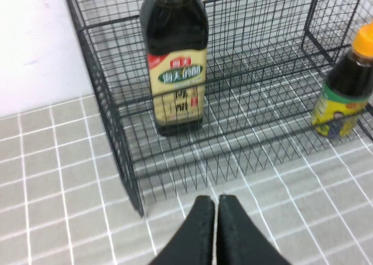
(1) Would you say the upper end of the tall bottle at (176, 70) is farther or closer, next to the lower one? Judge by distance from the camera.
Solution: Closer
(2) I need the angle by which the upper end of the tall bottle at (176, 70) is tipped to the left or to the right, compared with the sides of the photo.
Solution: 3 degrees to the left
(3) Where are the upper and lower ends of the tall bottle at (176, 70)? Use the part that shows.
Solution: (173, 0) and (180, 135)
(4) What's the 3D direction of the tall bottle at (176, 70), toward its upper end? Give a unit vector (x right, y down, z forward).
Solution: [-0.01, -0.60, -0.80]
